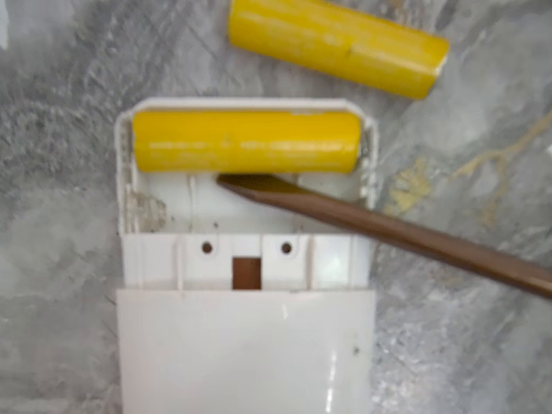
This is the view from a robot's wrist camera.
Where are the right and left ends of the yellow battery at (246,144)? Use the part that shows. (360,143) and (133,146)
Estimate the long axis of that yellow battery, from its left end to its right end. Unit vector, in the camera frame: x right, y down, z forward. (1.00, 0.00, 0.10)
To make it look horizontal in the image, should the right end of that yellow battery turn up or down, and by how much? turn it down by 1°
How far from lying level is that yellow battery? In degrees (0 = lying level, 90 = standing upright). 1°
